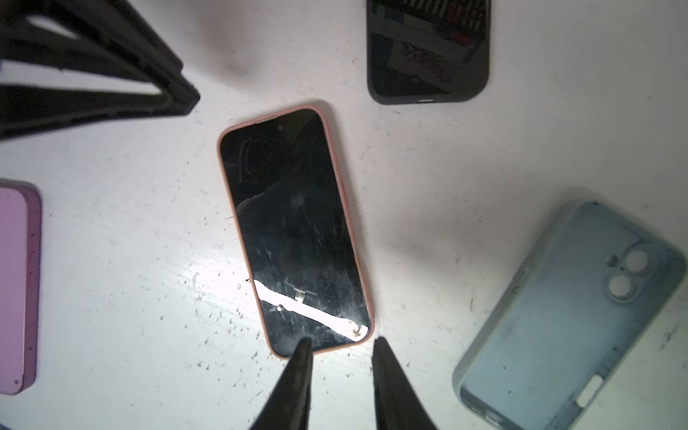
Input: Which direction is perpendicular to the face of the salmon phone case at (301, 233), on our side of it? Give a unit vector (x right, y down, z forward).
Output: x=-0.06, y=0.09, z=-0.99
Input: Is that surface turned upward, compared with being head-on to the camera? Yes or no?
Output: no
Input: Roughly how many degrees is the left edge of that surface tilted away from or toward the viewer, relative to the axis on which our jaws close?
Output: 4 degrees away
